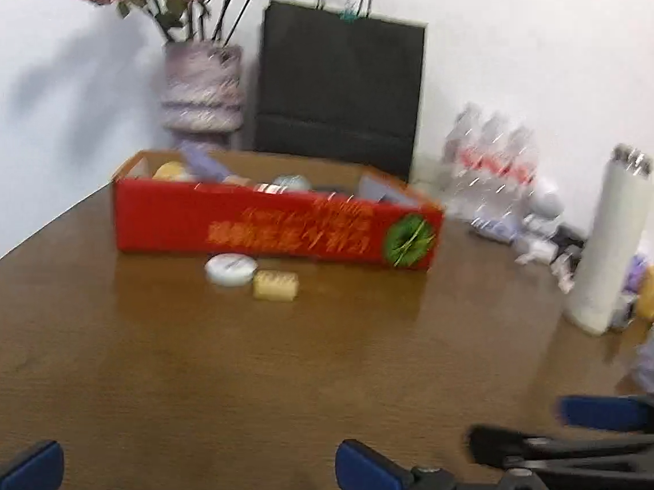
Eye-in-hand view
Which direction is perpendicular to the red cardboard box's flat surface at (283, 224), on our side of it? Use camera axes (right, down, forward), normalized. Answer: x=0.27, y=0.42, z=-0.87
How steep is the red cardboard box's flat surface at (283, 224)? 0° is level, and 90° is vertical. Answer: 85°
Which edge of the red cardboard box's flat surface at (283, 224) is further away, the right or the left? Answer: right
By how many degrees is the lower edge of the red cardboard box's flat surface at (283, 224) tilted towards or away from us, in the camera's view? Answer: 22° away
